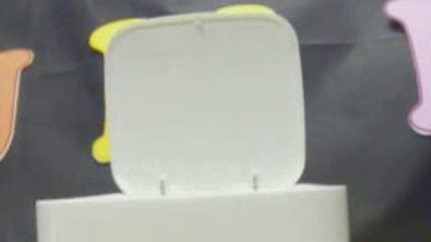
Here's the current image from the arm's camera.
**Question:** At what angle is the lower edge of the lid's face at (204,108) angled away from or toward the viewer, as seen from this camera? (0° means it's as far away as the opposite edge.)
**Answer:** 7 deg toward the viewer

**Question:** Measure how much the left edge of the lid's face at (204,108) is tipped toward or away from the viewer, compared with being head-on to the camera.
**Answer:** 5 deg away from the viewer

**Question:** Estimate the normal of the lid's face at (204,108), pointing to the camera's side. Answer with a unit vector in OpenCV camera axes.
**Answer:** [-0.07, -0.09, -0.99]

